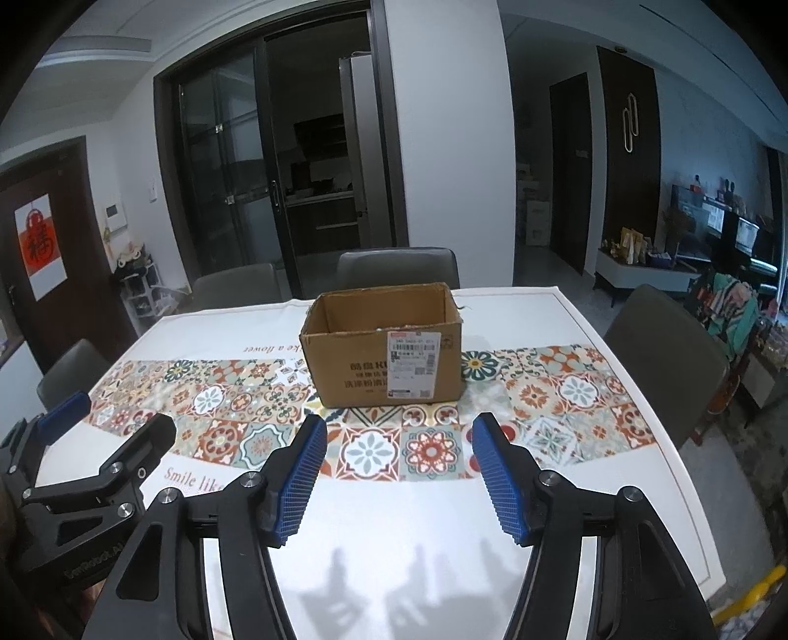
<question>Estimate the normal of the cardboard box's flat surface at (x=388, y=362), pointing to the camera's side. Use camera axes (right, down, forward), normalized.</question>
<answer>x=-0.01, y=0.50, z=-0.86</answer>
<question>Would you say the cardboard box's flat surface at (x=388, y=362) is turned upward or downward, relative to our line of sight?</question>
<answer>down</answer>
